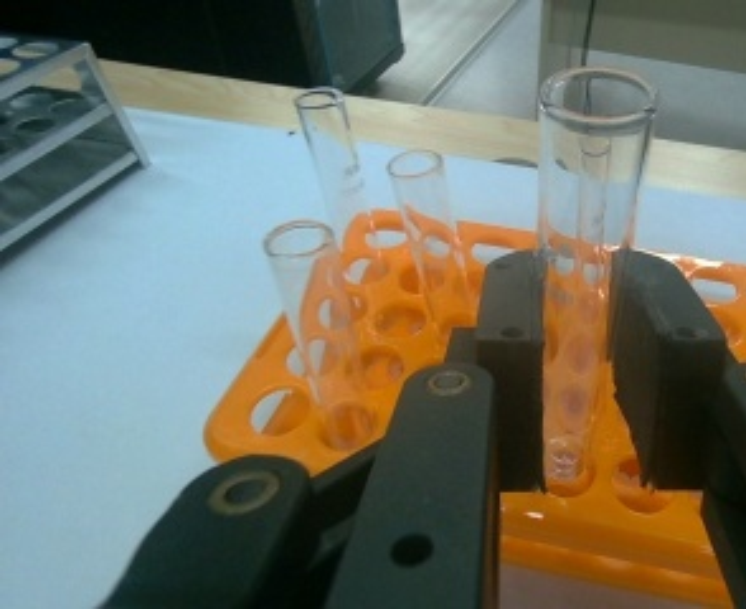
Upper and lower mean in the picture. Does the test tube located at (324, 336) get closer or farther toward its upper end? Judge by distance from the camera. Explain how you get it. Ends: upper (298, 220); lower (350, 450)
Axis, lower to upper (right, down, forward): [-0.11, -0.76, -0.64]
Result: closer
